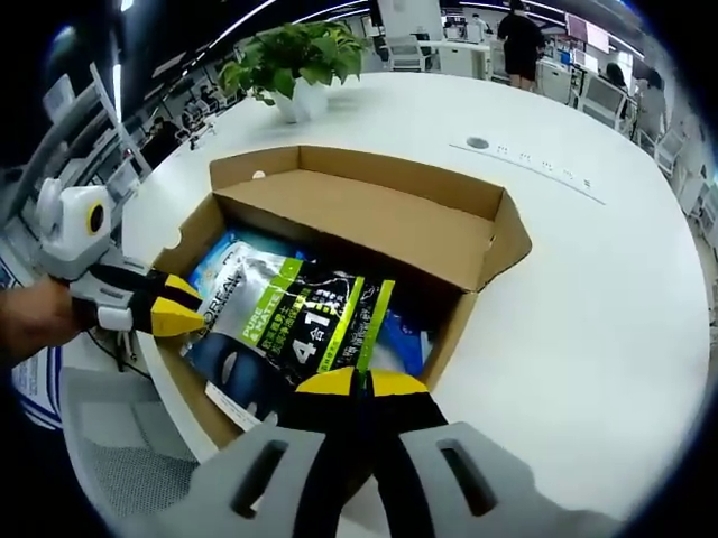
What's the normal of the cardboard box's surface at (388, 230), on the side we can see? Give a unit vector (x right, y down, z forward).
(0.09, -0.83, -0.55)
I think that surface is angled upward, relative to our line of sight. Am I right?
Yes
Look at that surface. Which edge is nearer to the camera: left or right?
Left
